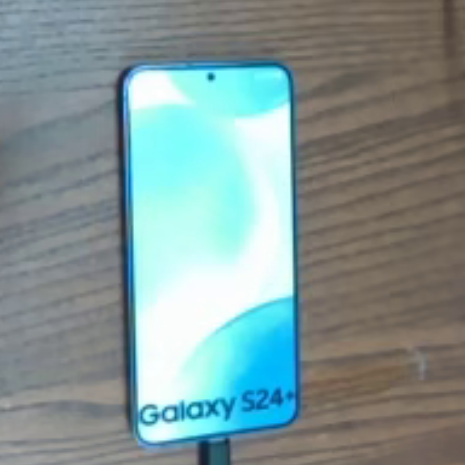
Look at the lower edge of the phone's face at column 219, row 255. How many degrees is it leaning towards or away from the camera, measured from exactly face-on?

away from the camera by 14 degrees

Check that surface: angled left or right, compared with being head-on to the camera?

right

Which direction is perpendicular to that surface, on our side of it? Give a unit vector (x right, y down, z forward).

(0.39, 0.20, -0.90)

